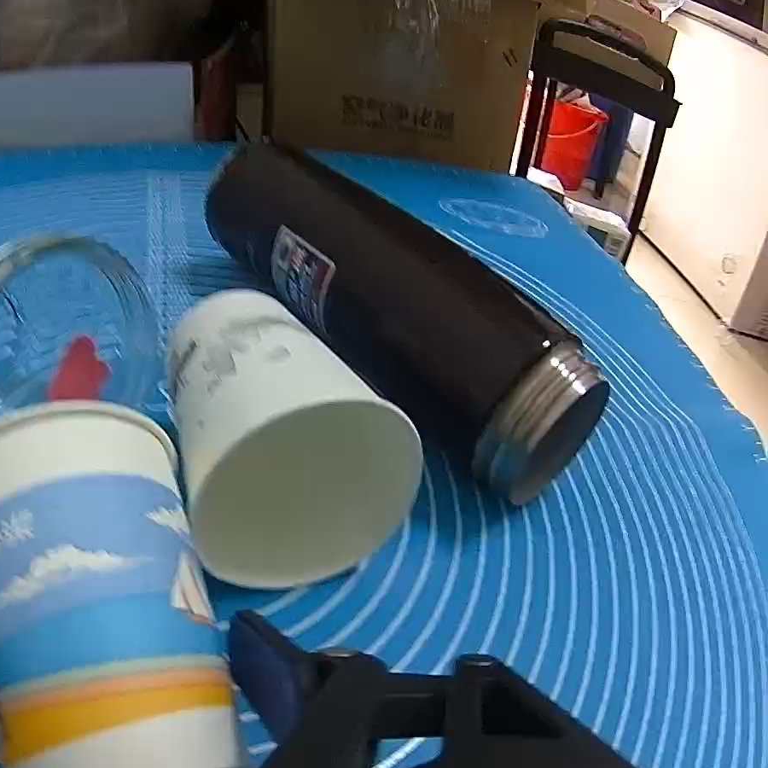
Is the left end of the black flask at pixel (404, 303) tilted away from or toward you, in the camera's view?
away from me

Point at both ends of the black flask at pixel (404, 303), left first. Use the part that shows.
(223, 163) and (566, 465)

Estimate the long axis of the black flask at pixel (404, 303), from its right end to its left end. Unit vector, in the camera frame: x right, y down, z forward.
(-0.62, -0.63, 0.47)

